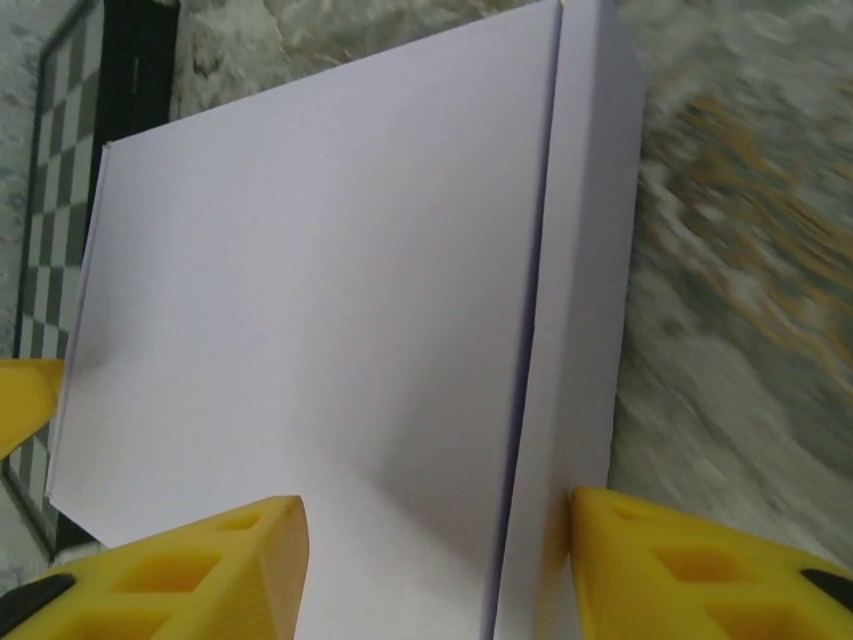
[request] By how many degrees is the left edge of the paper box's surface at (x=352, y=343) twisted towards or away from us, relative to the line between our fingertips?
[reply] 36 deg away
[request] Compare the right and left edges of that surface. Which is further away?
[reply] Left
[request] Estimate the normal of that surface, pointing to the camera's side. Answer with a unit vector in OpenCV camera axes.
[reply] x=-0.60, y=-0.13, z=-0.79
